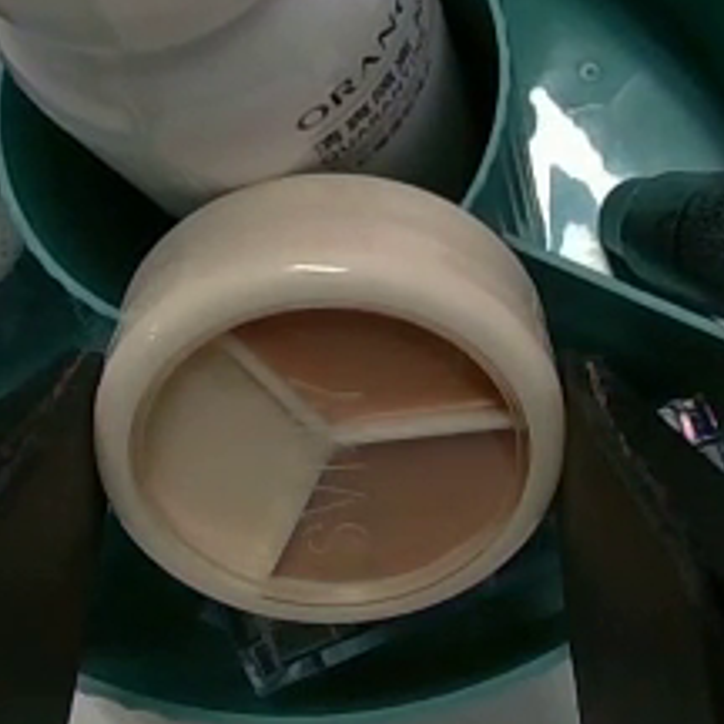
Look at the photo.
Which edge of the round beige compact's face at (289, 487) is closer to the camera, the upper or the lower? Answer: Upper.
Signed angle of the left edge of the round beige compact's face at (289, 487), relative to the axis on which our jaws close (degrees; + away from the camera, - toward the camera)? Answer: -2
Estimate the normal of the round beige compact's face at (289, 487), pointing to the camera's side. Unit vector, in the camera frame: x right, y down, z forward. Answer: x=0.02, y=0.41, z=-0.91
